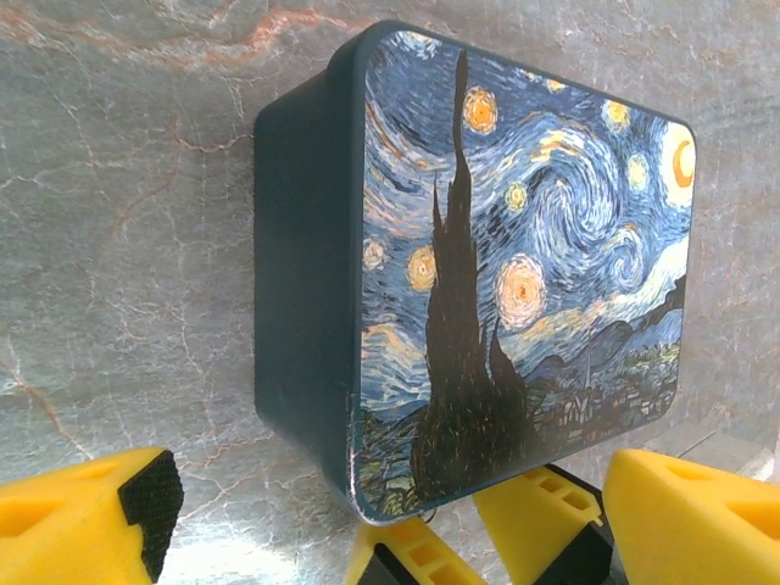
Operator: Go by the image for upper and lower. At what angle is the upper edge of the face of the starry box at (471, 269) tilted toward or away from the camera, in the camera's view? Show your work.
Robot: Normal (right, down, forward): (0.58, 0.09, -0.81)
Result: 4 degrees toward.
